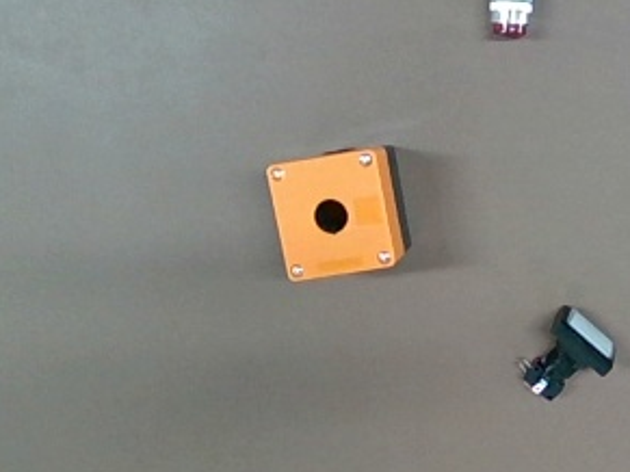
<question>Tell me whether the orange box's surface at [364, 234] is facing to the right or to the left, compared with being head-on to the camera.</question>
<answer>To the left</answer>
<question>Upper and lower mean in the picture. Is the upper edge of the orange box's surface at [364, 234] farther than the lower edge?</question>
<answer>No</answer>
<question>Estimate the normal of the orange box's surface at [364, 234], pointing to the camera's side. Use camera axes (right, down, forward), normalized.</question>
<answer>[-0.27, 0.15, -0.95]</answer>
